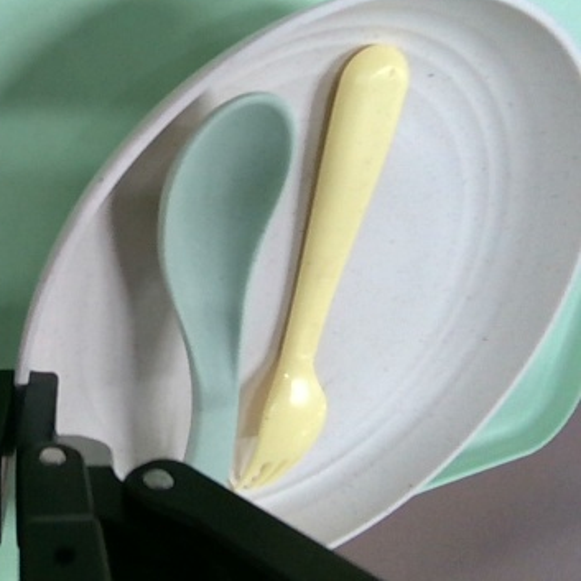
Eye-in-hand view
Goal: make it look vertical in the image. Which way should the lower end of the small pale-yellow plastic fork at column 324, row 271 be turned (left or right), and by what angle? Turn it right by 14 degrees.
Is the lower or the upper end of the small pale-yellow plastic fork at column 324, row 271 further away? Lower.
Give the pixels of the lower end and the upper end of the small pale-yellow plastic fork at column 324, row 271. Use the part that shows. column 268, row 500 and column 378, row 45
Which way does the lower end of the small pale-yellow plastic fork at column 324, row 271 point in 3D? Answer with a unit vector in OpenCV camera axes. x=-0.21, y=0.88, z=0.42
